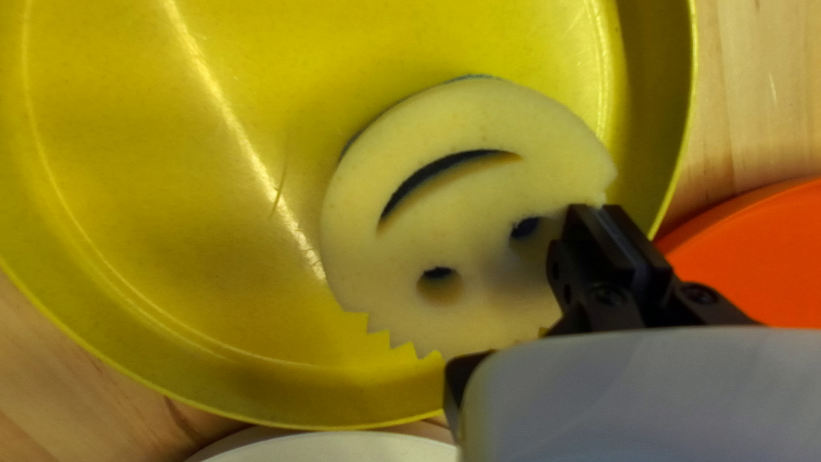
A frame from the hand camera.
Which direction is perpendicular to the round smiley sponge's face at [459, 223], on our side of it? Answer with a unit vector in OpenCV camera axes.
[0.05, 0.44, -0.90]
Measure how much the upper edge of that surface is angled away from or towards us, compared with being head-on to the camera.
Towards us by 26 degrees.
